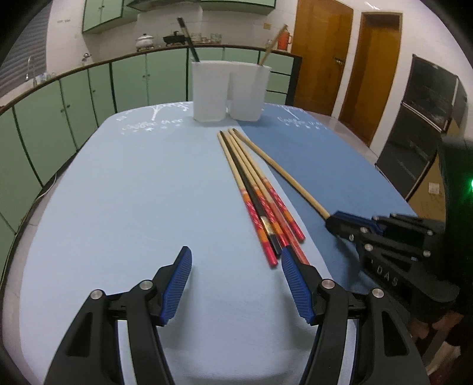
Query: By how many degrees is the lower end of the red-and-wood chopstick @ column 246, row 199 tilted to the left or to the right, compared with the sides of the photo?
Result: 23° right
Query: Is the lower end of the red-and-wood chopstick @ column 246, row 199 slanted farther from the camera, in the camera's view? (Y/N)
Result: N
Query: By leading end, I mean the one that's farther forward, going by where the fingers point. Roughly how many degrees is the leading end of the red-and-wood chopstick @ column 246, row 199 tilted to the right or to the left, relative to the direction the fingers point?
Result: 17° left
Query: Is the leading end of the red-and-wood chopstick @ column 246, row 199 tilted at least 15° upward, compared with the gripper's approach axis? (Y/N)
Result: Y
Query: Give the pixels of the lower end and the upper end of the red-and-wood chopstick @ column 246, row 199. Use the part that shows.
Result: column 274, row 266 and column 217, row 132
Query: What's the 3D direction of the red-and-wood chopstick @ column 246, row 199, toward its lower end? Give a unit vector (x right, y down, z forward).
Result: x=0.26, y=0.66, z=-0.70
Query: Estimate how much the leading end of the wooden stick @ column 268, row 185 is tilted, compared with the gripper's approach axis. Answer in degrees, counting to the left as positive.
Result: 20
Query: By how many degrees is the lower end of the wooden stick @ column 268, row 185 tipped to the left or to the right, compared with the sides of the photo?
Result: 33° right
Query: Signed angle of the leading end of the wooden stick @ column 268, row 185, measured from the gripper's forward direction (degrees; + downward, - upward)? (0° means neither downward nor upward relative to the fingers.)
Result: -31
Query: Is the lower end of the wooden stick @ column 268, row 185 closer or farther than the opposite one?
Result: Closer
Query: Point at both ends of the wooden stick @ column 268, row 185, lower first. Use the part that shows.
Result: column 303, row 241 and column 230, row 131
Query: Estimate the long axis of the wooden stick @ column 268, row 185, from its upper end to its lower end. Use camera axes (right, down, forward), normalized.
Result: x=0.31, y=0.66, z=-0.69
